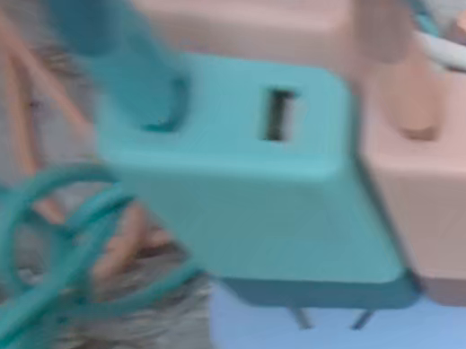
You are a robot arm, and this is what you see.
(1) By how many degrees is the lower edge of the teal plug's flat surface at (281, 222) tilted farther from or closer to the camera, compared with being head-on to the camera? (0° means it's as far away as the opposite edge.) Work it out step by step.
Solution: Normal (right, down, forward): x=-0.18, y=0.77, z=-0.61
Result: farther by 54°
